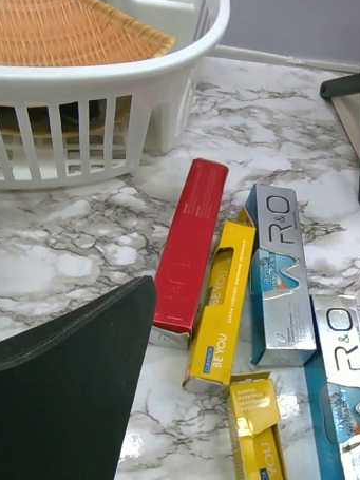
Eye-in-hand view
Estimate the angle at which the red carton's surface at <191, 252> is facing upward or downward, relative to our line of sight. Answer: 30 deg upward
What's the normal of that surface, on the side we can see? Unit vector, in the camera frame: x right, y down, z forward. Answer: (0.11, -0.52, -0.84)
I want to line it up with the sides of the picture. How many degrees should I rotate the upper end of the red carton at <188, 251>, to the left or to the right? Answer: turn it 13 deg to the left
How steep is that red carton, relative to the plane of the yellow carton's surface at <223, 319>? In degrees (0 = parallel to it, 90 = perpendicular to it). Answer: 0 deg
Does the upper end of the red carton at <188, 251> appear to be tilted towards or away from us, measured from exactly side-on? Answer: away from us
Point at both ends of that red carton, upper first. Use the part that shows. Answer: <209, 161> and <167, 346>
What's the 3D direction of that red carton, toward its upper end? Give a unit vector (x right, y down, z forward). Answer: (0.19, -0.82, 0.54)
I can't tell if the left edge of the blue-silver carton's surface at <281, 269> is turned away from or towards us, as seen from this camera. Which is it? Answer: towards us
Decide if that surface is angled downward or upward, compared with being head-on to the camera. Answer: upward
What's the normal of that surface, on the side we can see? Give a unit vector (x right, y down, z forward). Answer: (0.08, -0.54, -0.84)
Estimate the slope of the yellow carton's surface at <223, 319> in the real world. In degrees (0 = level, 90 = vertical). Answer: 1 deg
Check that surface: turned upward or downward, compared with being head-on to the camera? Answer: upward
